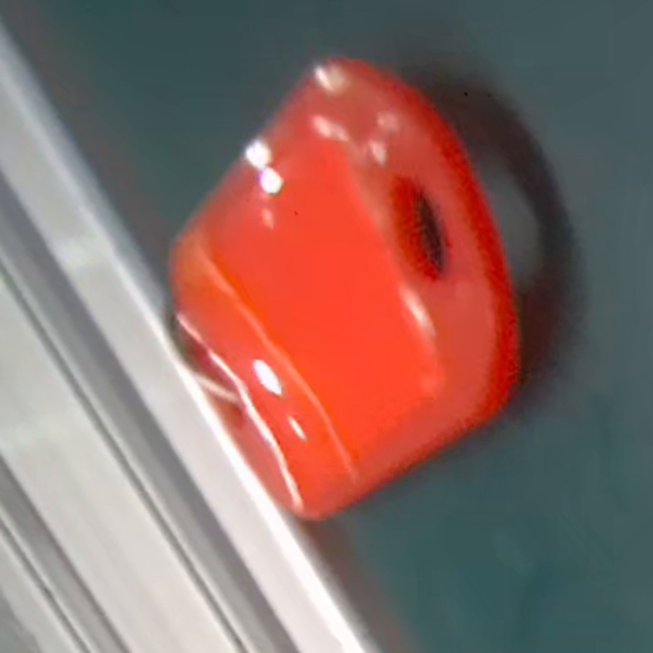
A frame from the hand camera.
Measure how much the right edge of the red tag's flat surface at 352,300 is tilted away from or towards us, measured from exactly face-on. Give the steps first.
Normal (right, down, forward): (-0.81, 0.13, -0.58)
Result: 53° towards
